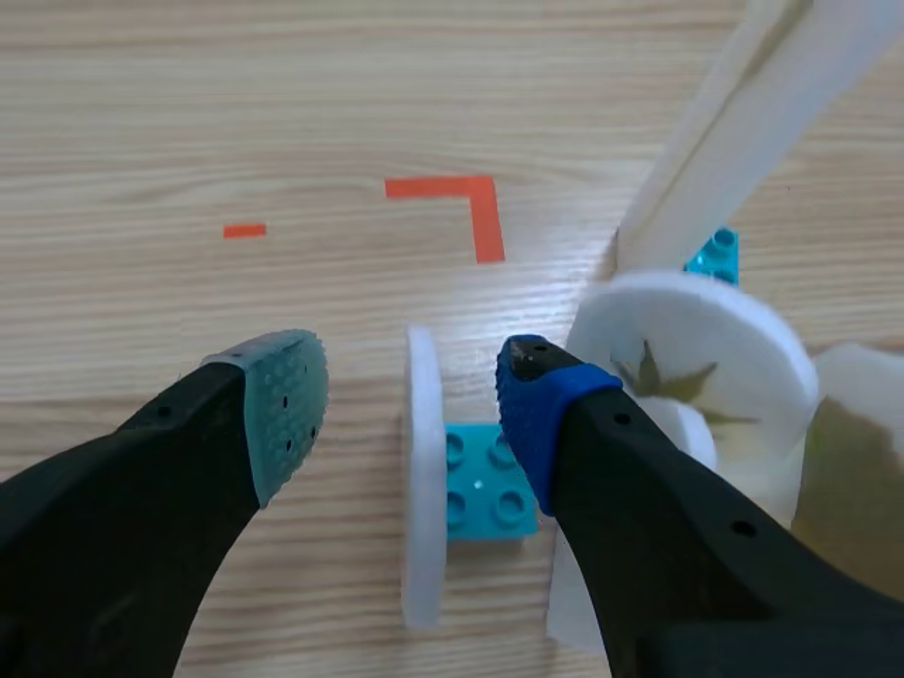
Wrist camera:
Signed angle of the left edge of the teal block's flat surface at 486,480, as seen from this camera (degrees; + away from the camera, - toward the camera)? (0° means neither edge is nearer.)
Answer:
-7
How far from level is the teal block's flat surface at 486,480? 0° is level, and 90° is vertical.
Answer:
1 deg
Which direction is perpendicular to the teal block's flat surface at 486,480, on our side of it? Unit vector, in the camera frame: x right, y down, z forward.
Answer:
(0.07, -0.38, -0.92)
